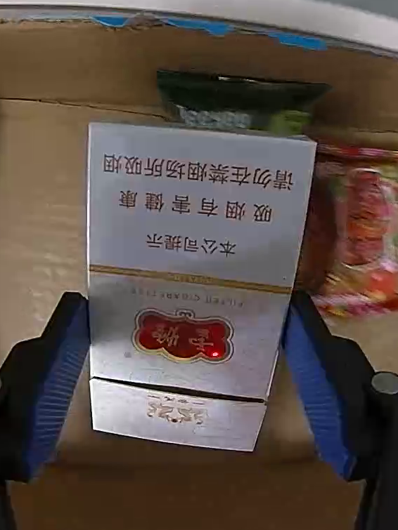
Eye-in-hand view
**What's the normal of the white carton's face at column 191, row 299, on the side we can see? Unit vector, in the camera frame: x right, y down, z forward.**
[-0.15, 0.43, -0.89]

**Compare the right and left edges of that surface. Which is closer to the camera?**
the right edge

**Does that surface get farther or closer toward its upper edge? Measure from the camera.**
closer

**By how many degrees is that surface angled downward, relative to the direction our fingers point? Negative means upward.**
0

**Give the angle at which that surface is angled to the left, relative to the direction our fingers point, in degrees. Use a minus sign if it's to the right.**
11

